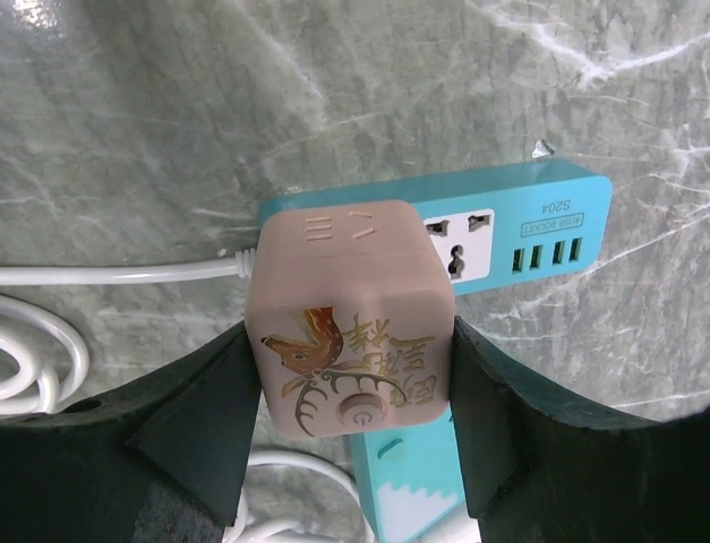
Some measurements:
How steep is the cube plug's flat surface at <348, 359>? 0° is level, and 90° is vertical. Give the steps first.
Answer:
Normal (right, down, forward): x=0.08, y=0.50, z=-0.86
Up: x=0.25, y=0.46, z=-0.86
Result: 10°
